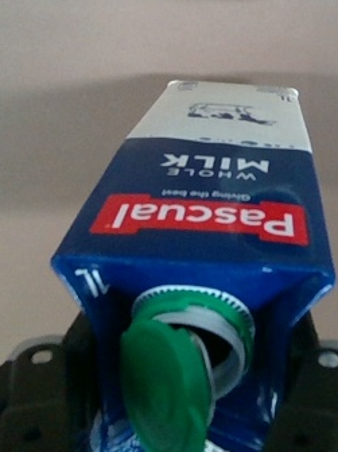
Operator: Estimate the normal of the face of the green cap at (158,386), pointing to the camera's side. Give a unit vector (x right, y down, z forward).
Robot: (-0.63, 0.20, -0.75)
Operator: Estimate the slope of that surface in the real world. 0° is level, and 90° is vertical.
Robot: 40°
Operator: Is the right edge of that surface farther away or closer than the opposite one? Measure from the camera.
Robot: closer
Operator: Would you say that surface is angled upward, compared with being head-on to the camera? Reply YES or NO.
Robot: NO
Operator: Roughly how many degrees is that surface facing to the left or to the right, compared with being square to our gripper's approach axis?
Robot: 32° to the left
